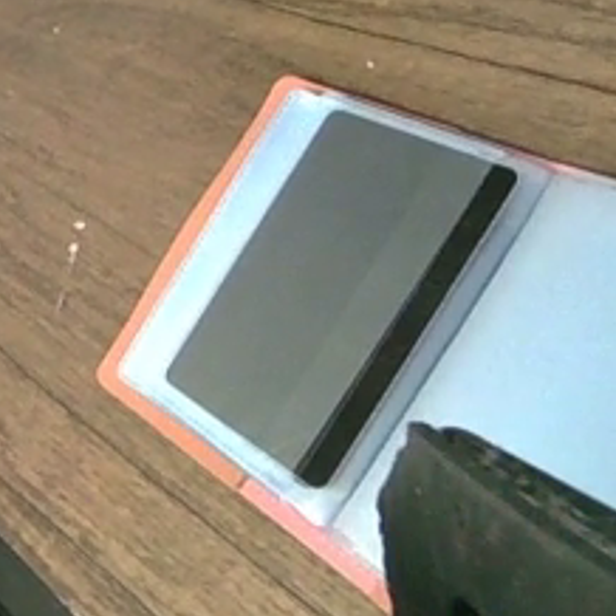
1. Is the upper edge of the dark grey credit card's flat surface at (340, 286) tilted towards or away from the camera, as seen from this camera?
away from the camera
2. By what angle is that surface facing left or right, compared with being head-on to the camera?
left by 29 deg
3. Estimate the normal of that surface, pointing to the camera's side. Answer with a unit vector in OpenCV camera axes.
[-0.48, -0.36, -0.80]
